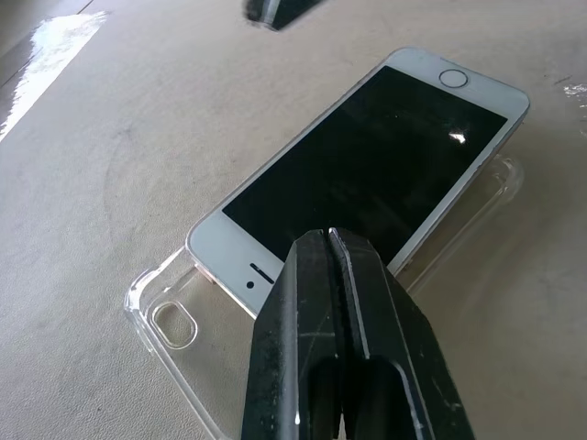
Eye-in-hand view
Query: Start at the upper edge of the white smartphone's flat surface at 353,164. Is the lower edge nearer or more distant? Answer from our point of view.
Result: Nearer
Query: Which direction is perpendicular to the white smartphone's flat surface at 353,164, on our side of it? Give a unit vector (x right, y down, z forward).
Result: x=-0.13, y=-0.53, z=-0.84
